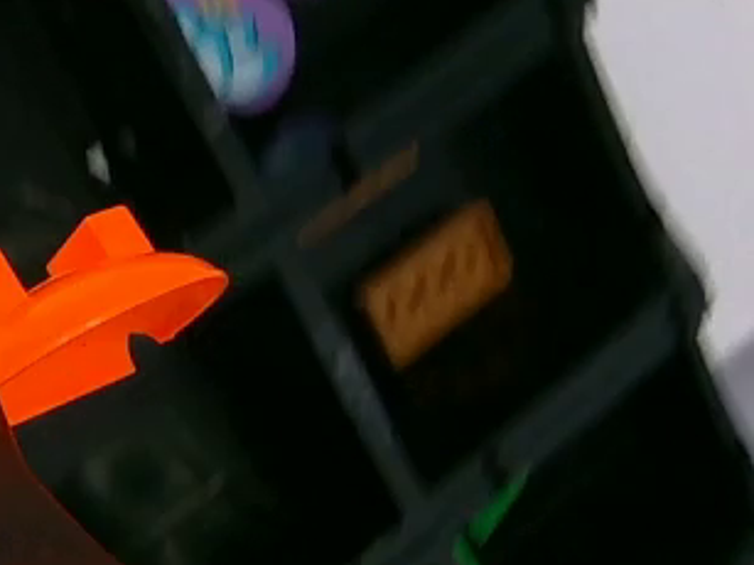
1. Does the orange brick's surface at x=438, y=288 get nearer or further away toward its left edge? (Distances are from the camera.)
nearer
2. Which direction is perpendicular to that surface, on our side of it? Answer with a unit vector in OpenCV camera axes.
x=0.60, y=0.08, z=-0.80
